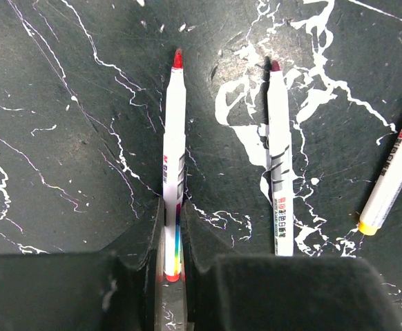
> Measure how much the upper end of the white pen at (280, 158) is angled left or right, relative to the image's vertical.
3 deg left
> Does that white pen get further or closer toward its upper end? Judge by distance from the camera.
Closer
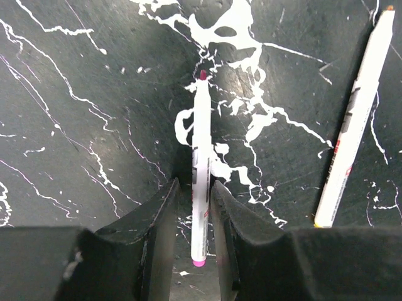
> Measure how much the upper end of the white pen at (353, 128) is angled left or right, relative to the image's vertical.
18 deg right
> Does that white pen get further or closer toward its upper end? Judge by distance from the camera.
Closer
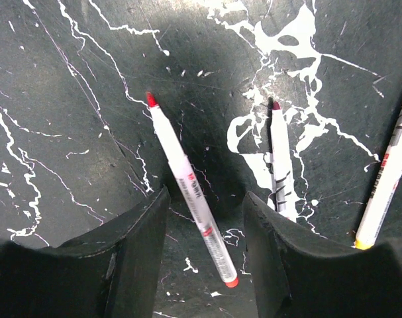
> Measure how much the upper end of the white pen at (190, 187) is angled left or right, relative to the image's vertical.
24 deg left
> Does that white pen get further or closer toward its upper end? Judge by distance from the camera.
Closer
